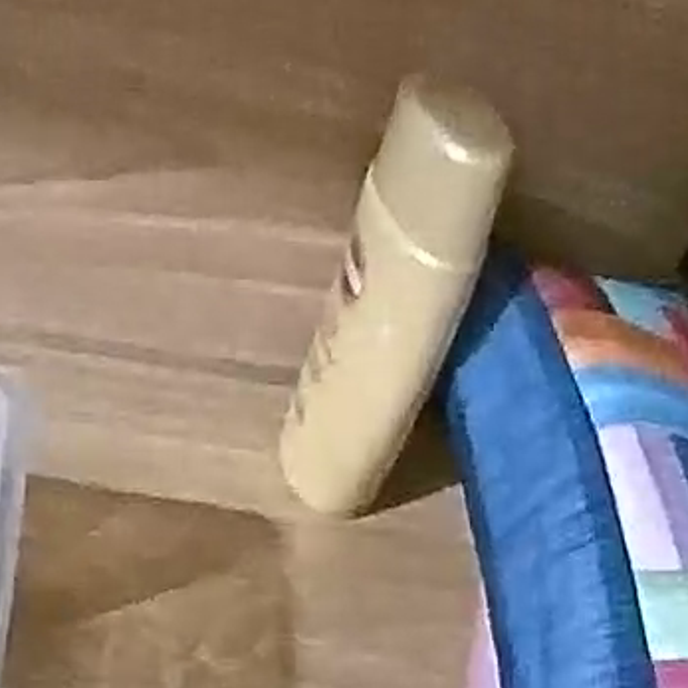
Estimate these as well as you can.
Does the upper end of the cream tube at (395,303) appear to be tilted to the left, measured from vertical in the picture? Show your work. Ends: upper (466,89); lower (311,513)
Result: no
